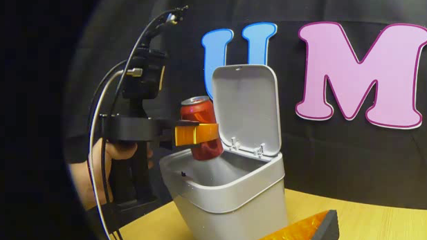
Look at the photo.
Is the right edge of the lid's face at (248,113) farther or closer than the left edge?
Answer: closer
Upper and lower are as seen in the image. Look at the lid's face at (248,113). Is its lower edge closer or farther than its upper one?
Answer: farther
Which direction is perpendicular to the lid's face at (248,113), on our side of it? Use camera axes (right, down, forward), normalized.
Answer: (-0.80, 0.27, -0.54)
